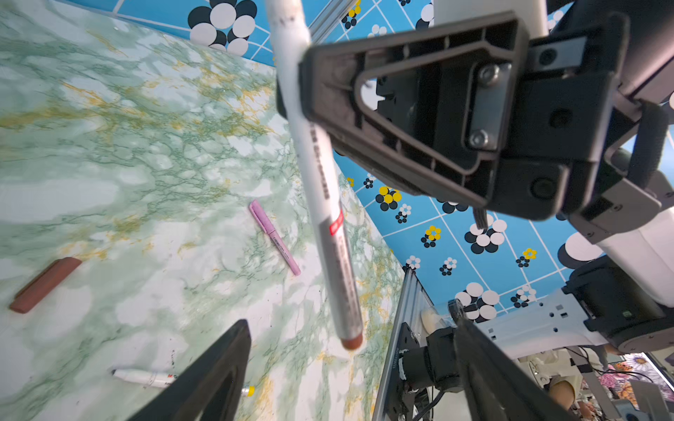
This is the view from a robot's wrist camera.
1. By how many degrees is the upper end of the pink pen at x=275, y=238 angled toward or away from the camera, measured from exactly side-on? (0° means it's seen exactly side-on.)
Toward the camera by 3 deg.
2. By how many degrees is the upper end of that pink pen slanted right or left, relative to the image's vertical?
Left by 34 deg.
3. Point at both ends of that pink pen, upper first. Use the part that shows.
x=251, y=202 and x=299, y=274
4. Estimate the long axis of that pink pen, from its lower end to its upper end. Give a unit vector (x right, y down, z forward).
x=-0.56, y=-0.82, z=-0.11
